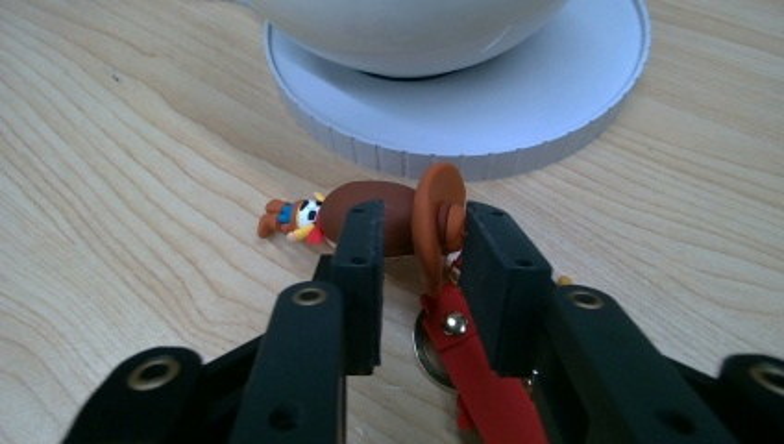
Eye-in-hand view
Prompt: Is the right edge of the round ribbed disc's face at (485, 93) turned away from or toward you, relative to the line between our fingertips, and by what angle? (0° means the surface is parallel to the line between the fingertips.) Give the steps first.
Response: Normal (right, down, forward): [-0.06, -0.49, -0.87]
Line between the fingertips: [1.00, 0.01, 0.01]
Result: Toward me by 4°.

